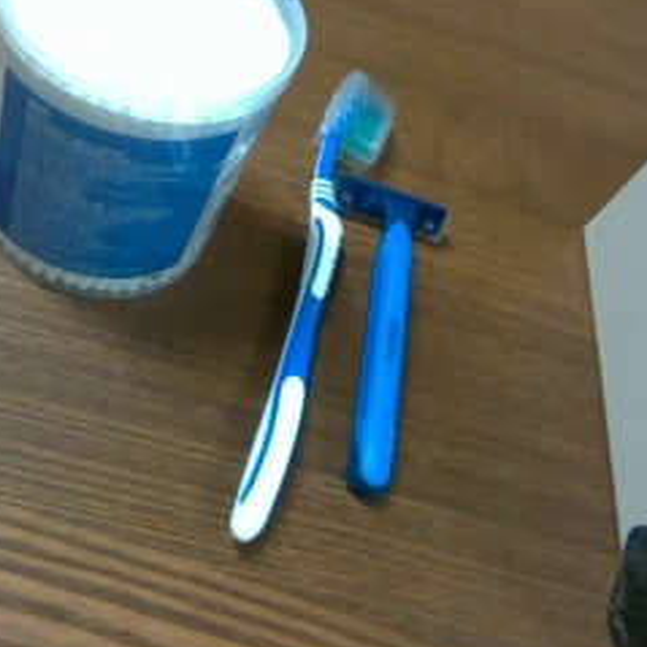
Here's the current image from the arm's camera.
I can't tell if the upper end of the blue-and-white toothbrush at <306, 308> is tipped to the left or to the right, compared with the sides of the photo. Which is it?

right

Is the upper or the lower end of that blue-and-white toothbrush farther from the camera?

upper

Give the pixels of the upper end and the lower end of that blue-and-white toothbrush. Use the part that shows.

<357, 73> and <254, 547>

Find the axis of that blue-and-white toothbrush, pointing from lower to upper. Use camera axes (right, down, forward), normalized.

(0.16, -0.77, 0.61)

